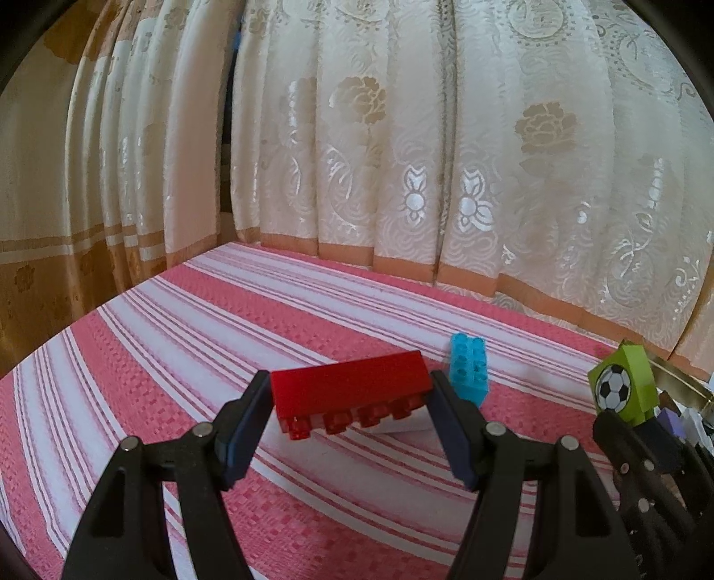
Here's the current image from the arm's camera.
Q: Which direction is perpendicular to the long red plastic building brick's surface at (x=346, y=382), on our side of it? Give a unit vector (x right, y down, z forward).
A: (0.13, -0.69, -0.71)
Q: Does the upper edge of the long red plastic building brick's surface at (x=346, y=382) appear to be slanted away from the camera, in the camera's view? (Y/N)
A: Y
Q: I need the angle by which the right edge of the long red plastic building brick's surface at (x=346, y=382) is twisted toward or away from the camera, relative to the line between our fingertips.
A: away by 6 deg
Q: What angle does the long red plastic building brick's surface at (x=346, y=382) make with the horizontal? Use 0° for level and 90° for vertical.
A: 19 deg
